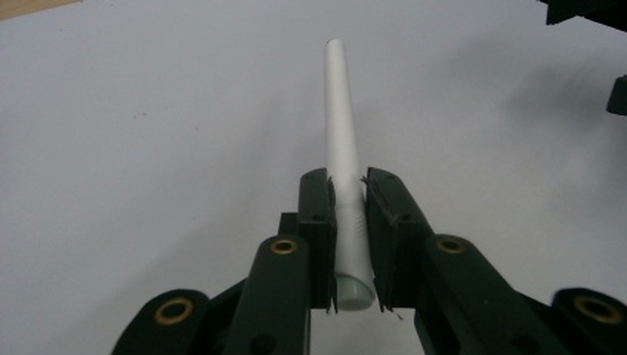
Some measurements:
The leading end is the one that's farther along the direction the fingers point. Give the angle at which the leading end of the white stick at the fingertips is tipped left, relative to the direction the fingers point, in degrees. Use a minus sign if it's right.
1

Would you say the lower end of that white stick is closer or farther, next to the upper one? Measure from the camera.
closer

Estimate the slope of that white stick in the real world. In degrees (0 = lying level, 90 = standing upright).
1 deg

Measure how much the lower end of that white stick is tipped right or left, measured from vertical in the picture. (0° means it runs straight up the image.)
5 deg right

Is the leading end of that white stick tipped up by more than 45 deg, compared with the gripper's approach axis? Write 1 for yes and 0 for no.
0

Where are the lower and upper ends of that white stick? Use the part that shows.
column 358, row 309 and column 333, row 40

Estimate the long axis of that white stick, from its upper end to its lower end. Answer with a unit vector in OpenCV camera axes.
(0.01, 0.79, -0.61)

